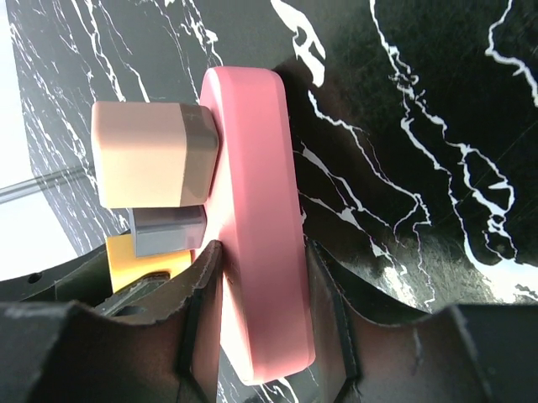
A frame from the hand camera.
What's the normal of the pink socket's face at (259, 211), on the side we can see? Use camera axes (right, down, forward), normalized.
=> [0.24, -0.02, -0.97]
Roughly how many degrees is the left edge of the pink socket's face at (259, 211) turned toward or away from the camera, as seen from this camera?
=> toward by 12°
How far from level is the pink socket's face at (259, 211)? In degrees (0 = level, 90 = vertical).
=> 65°
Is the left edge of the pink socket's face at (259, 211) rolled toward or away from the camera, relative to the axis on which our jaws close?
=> toward
